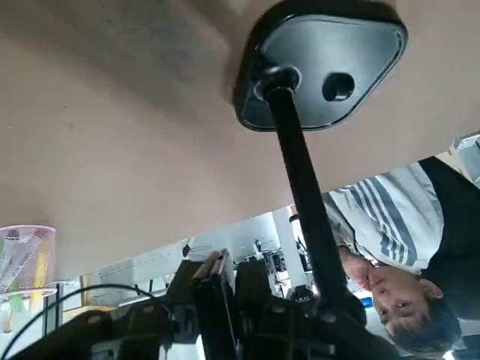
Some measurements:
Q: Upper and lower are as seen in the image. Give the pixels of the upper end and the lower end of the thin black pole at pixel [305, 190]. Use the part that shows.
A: [277, 87] and [335, 298]
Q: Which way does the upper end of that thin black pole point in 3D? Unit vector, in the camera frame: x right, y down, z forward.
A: [-0.16, -0.90, 0.41]
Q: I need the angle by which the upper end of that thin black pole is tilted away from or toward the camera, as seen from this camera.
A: Away by 23 degrees
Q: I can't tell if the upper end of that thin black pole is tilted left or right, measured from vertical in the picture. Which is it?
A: Left
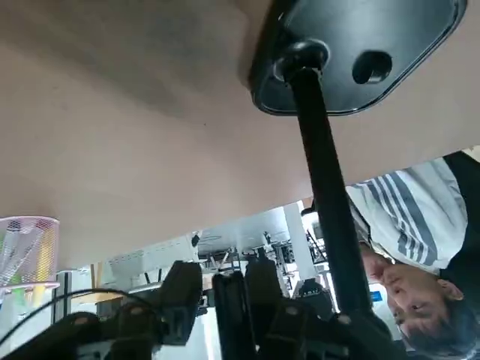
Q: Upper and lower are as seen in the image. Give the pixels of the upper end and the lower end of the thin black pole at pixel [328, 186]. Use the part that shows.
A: [301, 68] and [355, 311]
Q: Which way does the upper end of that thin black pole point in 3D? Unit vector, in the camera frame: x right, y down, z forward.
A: [-0.12, -0.94, 0.31]
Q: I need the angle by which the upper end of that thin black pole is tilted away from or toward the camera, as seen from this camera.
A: Away by 17 degrees
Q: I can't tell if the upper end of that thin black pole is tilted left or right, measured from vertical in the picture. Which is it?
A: Left
